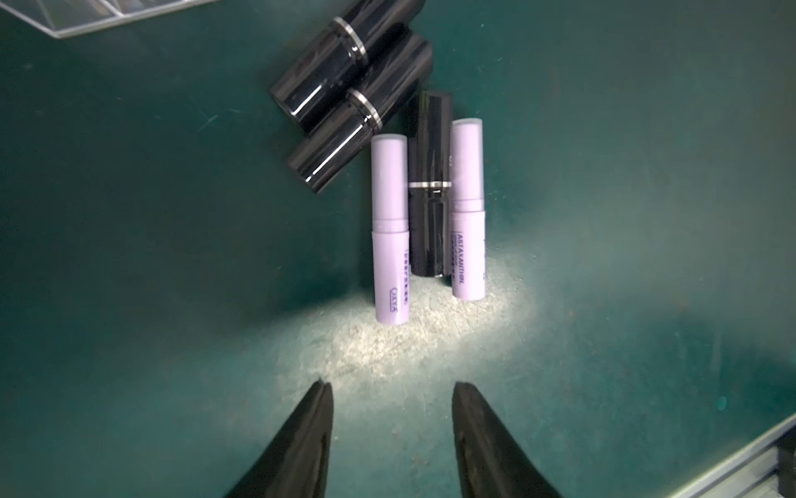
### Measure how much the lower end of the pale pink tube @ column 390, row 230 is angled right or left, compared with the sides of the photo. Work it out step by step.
Ends: lower column 392, row 324; upper column 388, row 134
Result: Right by 1°

